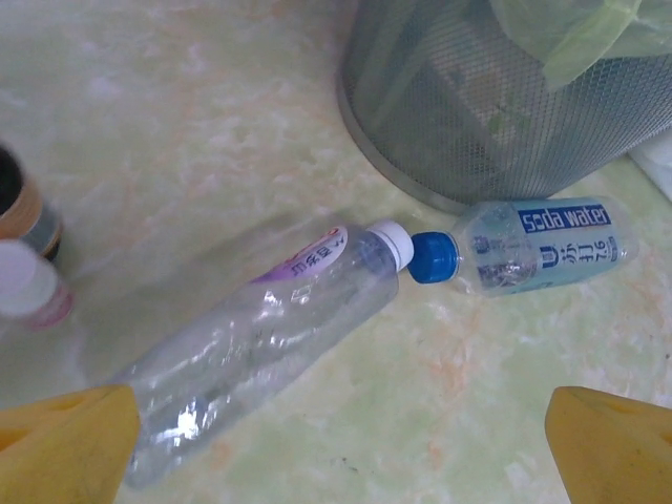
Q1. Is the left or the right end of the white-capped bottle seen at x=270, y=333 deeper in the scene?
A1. The right end

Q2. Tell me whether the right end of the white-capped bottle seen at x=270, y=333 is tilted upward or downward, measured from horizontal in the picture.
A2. Up

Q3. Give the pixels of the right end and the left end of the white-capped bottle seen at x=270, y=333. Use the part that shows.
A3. x=405, y=232 and x=106, y=455

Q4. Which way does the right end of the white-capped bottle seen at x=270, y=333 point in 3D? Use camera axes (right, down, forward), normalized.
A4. [0.73, -0.52, 0.44]

